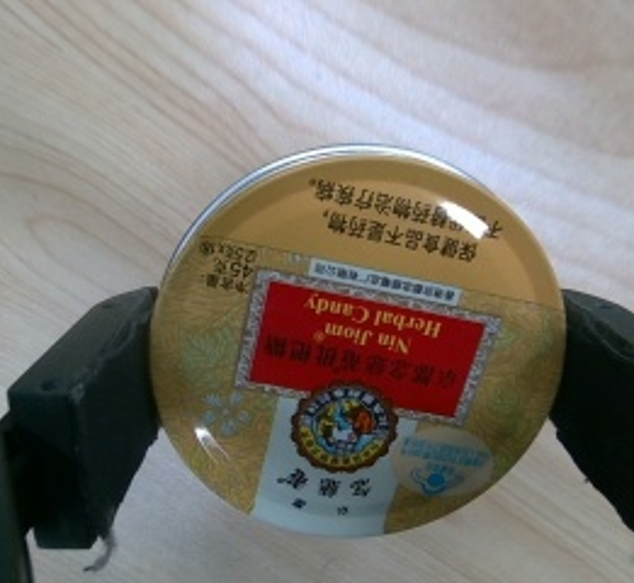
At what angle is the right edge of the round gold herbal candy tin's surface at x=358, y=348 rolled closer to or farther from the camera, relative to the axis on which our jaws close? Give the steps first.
Normal (right, down, forward): (0.04, 0.30, -0.95)
Line between the fingertips: (1.00, 0.01, 0.02)
Result: Farther from the camera by 1°.

